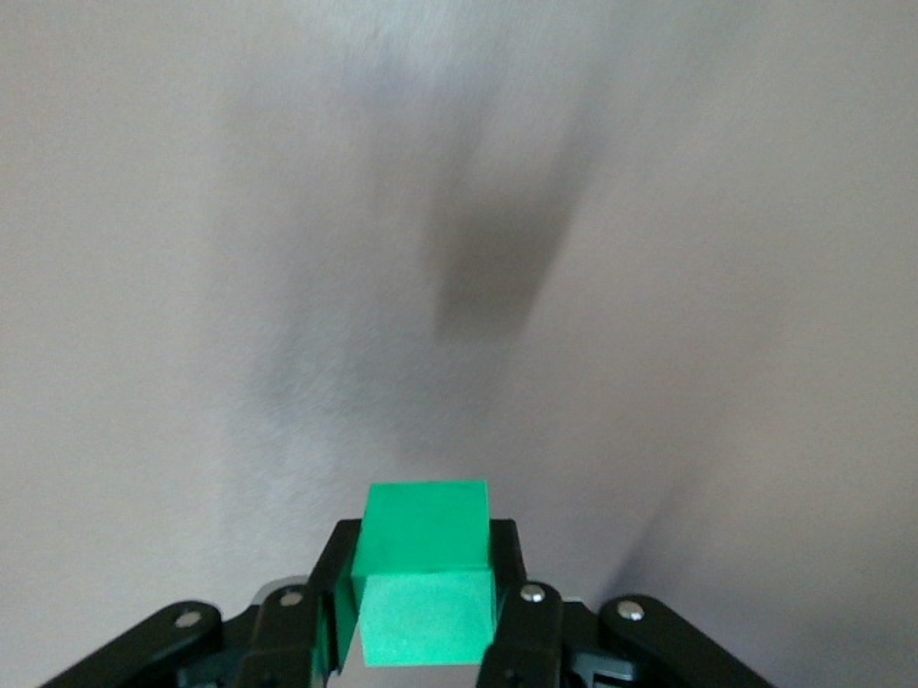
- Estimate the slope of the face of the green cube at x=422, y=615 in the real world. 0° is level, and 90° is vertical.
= 5 degrees
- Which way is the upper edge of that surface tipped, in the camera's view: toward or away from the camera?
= toward
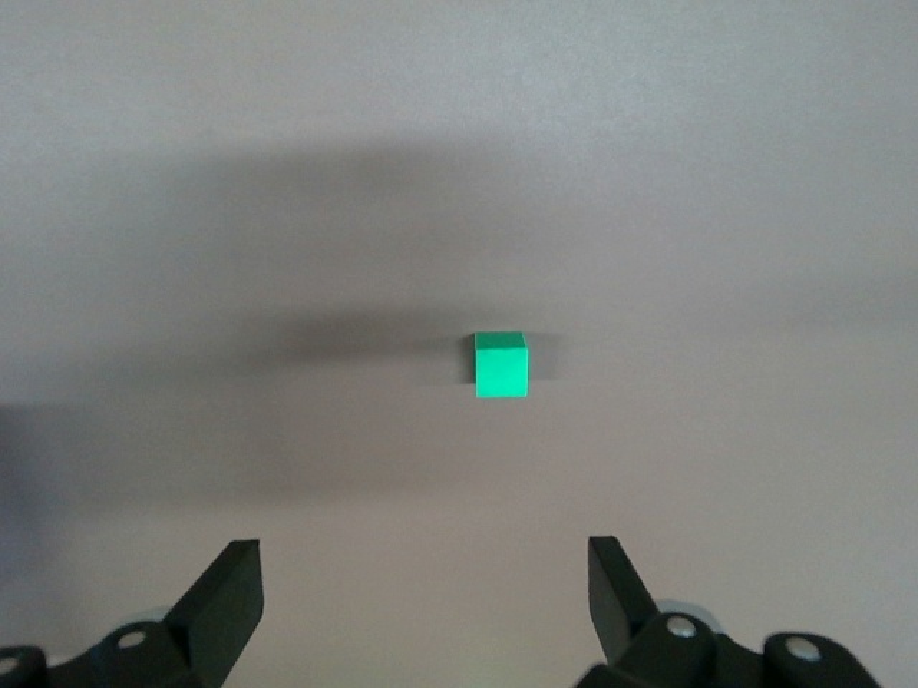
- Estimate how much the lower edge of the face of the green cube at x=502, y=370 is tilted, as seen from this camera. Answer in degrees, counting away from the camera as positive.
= 19
